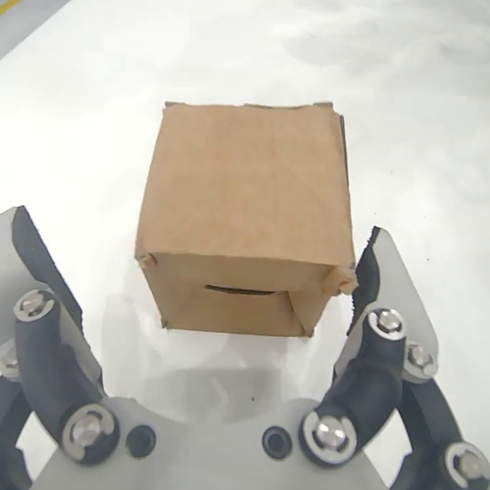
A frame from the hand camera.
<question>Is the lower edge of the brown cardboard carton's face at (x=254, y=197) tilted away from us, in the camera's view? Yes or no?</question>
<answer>no</answer>
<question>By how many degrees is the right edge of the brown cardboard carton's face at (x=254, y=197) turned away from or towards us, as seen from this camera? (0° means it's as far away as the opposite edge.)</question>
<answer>5 deg away</answer>
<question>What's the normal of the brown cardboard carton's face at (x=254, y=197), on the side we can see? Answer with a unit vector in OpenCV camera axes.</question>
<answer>[0.05, -0.51, -0.86]</answer>
